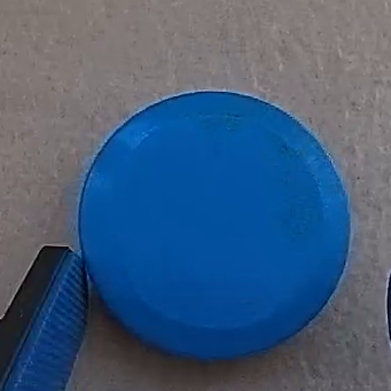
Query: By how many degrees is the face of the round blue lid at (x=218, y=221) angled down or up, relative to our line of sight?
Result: up by 5 deg
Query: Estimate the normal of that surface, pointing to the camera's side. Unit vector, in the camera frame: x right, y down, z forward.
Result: (-0.01, -0.12, -0.99)
